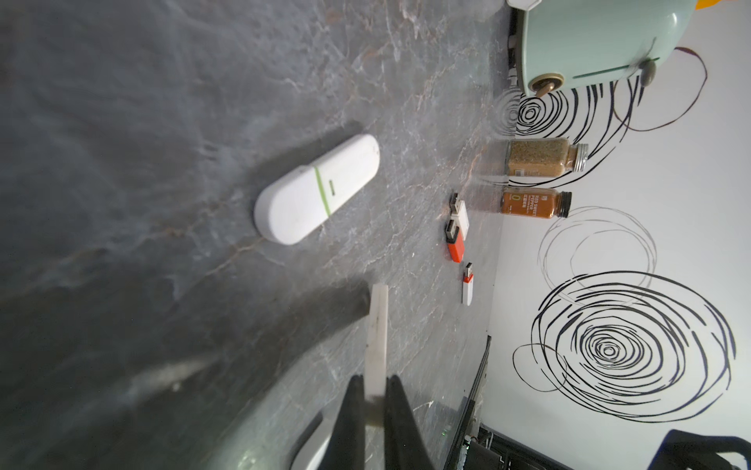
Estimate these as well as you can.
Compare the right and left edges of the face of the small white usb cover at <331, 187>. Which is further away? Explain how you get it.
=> Normal (right, down, forward): x=0.86, y=0.19, z=-0.48
Result: right
